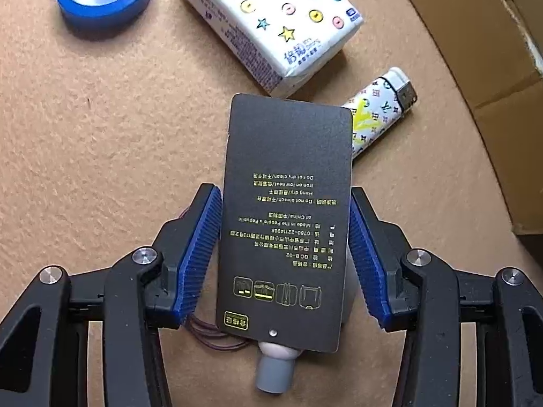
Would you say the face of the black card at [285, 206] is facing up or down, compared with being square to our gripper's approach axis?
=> Up.
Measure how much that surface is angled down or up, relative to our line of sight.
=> 2° up.
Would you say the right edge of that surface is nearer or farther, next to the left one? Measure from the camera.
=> Nearer.
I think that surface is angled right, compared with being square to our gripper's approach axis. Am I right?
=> Nope.
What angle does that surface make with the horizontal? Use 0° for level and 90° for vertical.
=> 28°.
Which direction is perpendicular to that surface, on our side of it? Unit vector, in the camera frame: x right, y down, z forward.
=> x=-0.20, y=-0.04, z=-0.98
